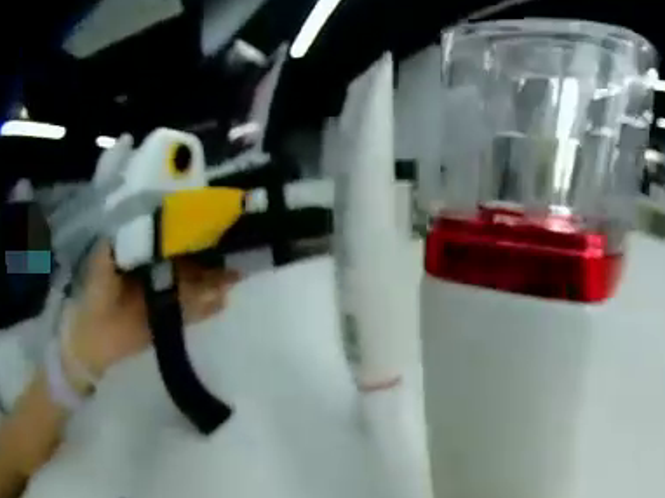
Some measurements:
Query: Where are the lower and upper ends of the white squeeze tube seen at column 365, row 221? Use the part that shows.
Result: column 374, row 392 and column 379, row 54
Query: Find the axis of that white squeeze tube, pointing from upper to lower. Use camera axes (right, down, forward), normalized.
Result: x=0.08, y=0.98, z=0.18
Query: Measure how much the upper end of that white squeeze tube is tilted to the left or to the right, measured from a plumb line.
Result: 2° right
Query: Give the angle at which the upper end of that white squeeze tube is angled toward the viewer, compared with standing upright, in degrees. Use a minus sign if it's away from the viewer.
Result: -2
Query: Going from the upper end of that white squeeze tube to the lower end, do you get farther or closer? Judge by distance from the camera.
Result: Farther
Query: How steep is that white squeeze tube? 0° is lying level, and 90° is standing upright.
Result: 87°
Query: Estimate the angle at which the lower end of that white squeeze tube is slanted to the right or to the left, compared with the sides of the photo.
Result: 1° left
